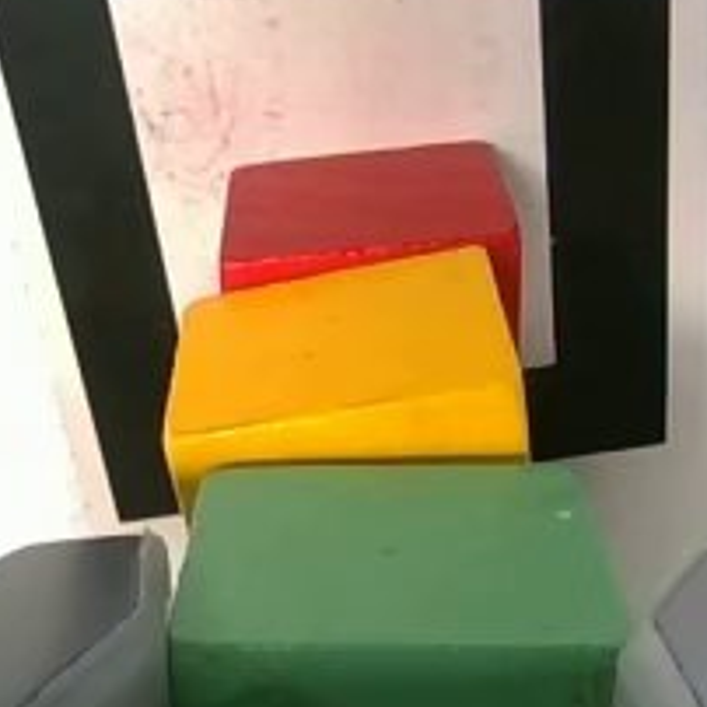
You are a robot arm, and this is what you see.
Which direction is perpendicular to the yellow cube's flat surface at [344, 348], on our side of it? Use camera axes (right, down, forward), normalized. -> x=-0.12, y=-0.91, z=-0.39
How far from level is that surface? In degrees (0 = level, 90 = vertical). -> 89°
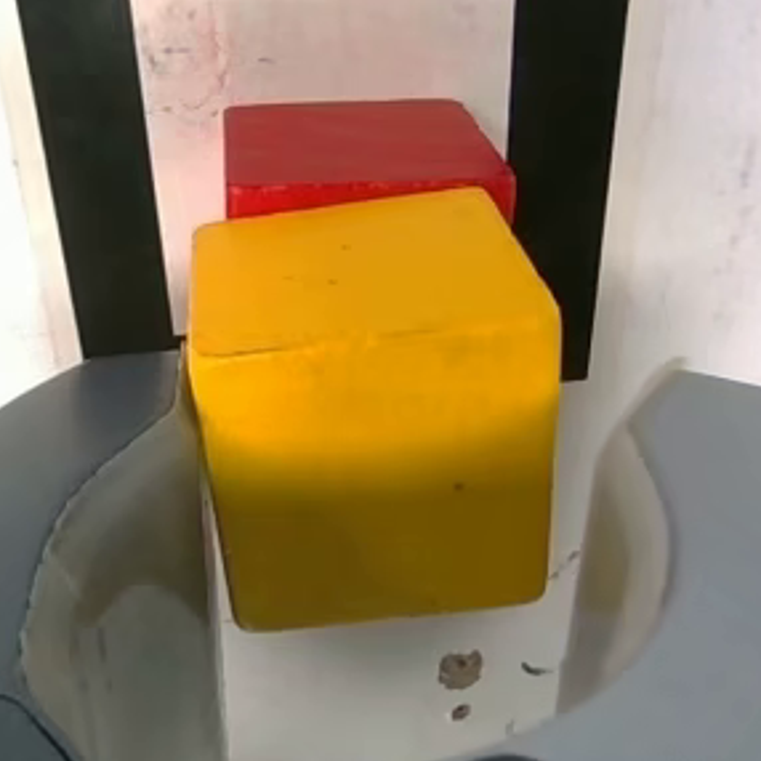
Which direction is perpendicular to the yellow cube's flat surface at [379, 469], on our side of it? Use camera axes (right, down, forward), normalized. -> x=0.16, y=0.34, z=-0.93
